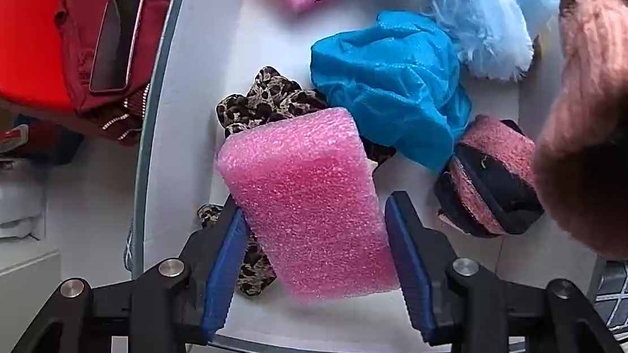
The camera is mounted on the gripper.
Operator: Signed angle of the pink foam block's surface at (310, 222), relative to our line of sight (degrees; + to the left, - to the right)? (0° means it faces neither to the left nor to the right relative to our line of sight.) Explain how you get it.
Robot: Normal (right, down, forward): (0.00, 0.48, -0.87)
Result: 1
